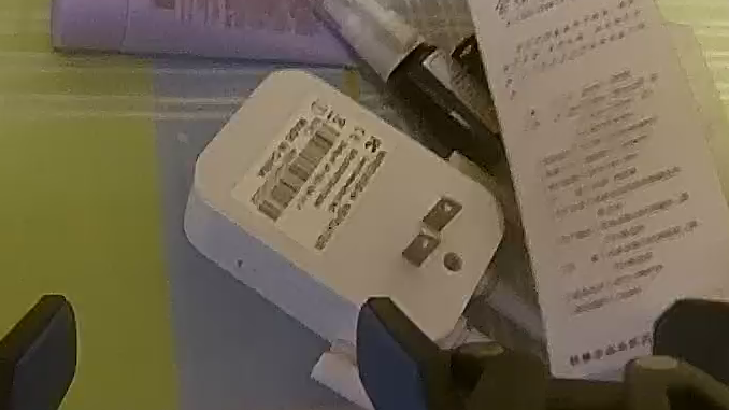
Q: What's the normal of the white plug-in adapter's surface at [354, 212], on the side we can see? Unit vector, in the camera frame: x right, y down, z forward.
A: (0.29, -0.41, -0.86)
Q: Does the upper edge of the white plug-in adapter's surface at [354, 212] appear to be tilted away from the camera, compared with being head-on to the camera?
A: Yes
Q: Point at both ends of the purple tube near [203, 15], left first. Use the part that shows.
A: [50, 9] and [355, 22]
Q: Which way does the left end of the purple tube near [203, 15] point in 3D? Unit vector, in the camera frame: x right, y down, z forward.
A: (-0.85, 0.05, -0.52)
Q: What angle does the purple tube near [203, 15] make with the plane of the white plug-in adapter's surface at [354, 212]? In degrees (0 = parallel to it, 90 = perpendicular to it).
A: 10°
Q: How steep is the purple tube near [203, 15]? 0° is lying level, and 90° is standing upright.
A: 10°
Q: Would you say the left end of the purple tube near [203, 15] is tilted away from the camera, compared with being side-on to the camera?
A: No
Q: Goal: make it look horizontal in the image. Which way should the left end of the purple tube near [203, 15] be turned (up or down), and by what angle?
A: Turn it 2° down
